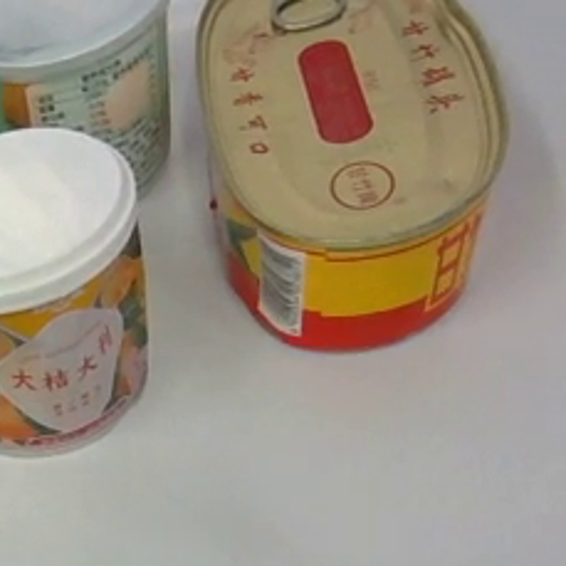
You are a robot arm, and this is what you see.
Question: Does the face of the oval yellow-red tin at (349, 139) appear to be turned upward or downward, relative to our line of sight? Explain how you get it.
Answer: Normal (right, down, forward): [0.00, -0.73, -0.68]
Result: upward

